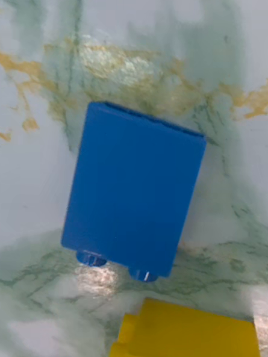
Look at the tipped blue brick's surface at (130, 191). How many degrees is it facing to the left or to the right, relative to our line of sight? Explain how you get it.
Normal (right, down, forward): (-0.18, 0.19, -0.97)
Result: left by 11 deg

